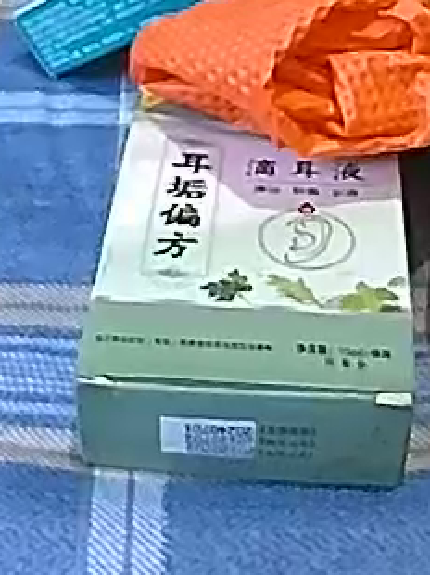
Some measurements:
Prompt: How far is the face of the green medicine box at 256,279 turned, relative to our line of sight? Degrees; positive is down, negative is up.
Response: -48

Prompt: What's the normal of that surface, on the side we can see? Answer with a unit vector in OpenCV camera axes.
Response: [0.03, -0.74, -0.67]

